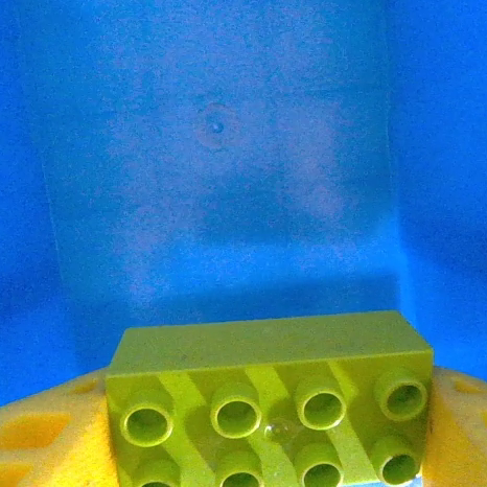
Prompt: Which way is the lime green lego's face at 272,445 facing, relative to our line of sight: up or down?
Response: down

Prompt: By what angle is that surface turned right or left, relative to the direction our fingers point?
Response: right by 5°

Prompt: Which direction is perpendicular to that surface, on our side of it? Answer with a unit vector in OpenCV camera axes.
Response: [0.03, 0.19, -0.98]

